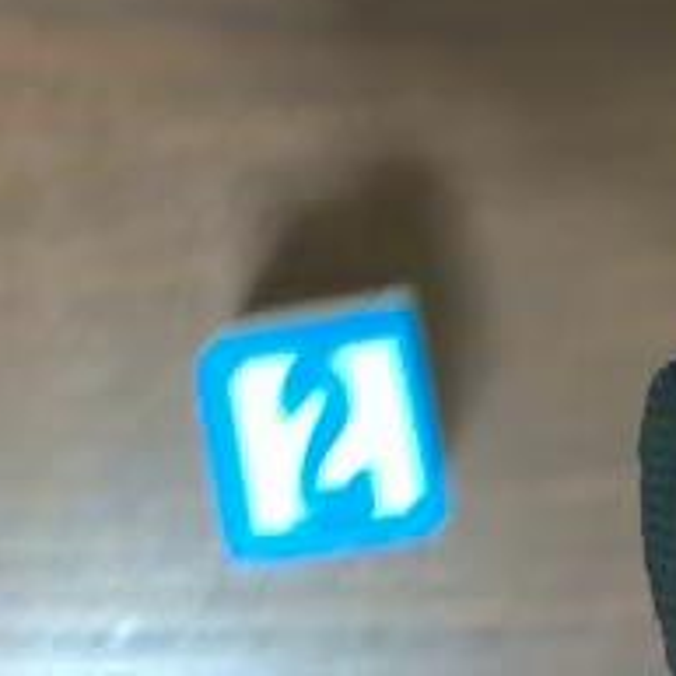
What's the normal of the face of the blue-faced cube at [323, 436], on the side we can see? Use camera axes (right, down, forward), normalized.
[-0.05, 0.16, -0.99]
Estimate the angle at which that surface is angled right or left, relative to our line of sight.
4 degrees left
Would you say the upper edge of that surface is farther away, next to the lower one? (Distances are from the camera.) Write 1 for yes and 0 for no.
0
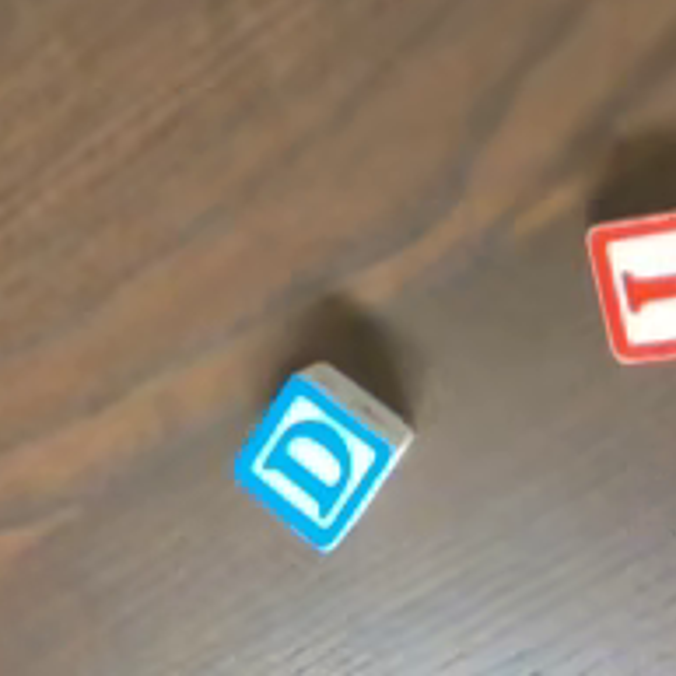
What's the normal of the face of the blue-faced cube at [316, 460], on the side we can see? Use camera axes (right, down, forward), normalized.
[-0.20, 0.07, -0.98]
